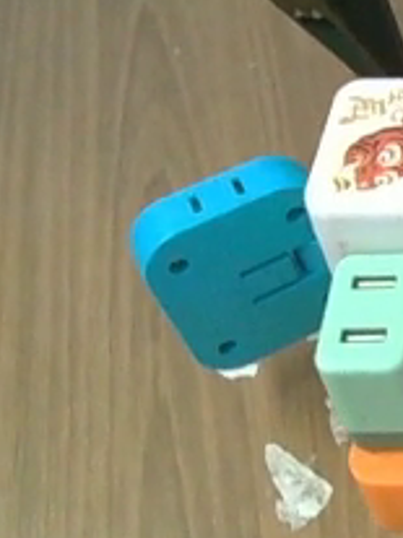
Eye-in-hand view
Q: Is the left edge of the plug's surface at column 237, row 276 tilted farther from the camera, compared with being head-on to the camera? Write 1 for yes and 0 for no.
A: 0
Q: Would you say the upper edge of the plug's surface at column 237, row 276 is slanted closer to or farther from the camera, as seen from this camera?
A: Closer
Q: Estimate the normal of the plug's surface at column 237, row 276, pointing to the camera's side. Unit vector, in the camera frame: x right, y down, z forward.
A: [0.23, 0.63, -0.74]
